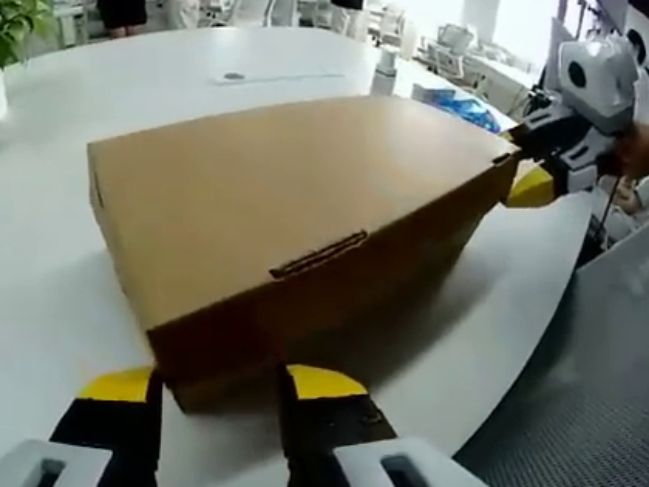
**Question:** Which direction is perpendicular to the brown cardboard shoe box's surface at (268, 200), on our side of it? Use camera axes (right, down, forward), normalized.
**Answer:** x=0.16, y=-0.74, z=-0.65

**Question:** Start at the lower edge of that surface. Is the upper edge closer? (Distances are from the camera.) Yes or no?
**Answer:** No

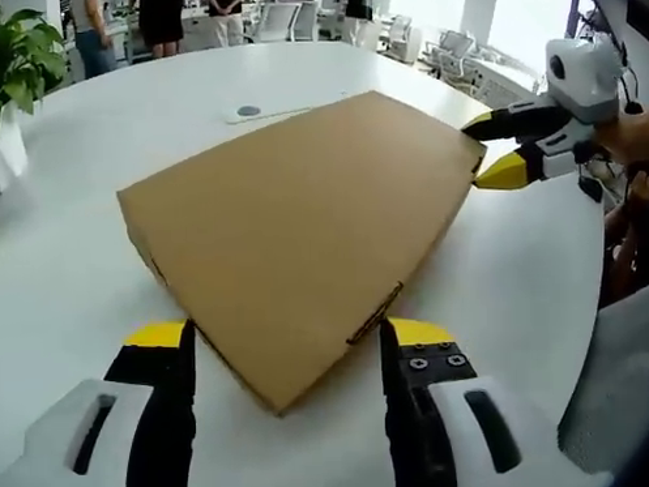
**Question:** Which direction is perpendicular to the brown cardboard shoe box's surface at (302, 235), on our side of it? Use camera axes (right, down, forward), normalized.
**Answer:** x=0.16, y=-0.58, z=-0.80

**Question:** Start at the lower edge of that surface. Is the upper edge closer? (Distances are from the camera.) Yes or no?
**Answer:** No

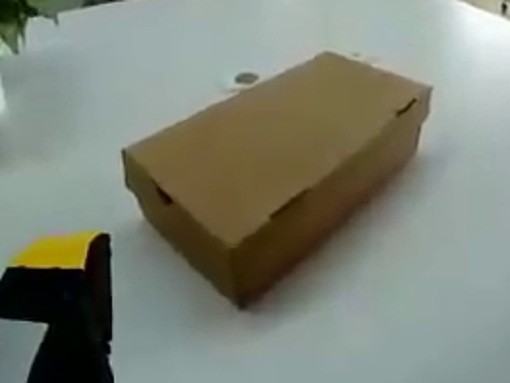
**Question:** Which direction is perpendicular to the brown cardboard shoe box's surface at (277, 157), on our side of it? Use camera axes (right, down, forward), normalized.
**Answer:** x=-0.07, y=-0.72, z=-0.69

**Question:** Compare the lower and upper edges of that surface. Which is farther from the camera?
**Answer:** The upper edge

